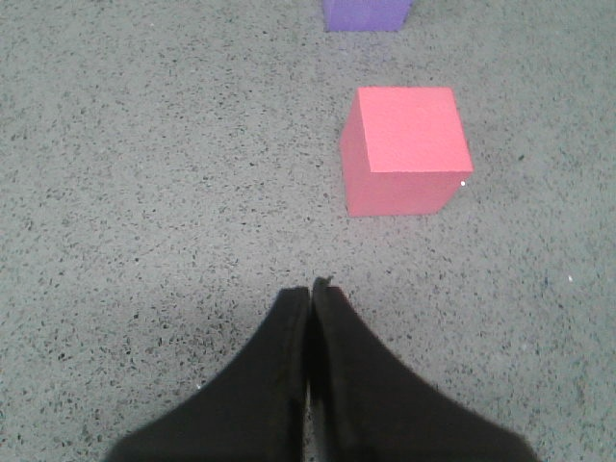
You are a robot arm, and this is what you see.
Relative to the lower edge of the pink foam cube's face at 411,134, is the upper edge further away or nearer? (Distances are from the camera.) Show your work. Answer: Normal (right, down, forward): x=0.11, y=-0.39, z=-0.92
Result: Further away
